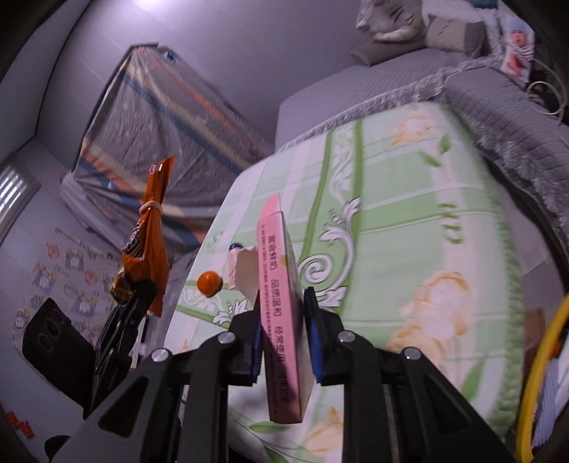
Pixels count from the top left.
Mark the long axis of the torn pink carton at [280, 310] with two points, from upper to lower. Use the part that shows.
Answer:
[269, 194] and [293, 423]
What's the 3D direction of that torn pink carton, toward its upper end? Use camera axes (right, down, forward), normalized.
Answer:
[-0.10, -0.93, 0.36]
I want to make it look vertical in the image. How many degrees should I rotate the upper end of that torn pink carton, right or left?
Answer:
turn it right by 6°
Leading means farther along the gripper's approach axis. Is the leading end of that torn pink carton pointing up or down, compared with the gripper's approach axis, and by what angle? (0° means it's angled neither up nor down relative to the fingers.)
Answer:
up by 57°
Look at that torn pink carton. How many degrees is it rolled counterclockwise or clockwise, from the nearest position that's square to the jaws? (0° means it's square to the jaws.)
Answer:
counterclockwise by 7°
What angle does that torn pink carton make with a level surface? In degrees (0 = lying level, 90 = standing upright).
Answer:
21°
